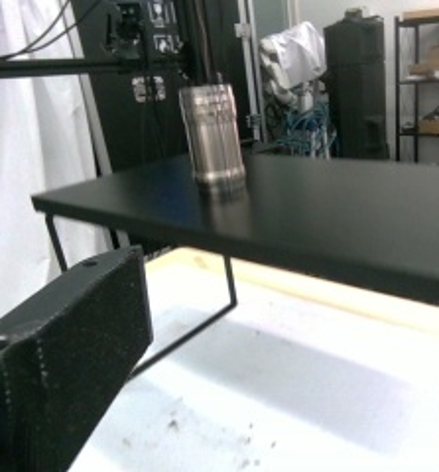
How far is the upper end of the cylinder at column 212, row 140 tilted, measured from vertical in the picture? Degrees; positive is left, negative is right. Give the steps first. Ends: upper column 204, row 85; lower column 220, row 192
Result: 8
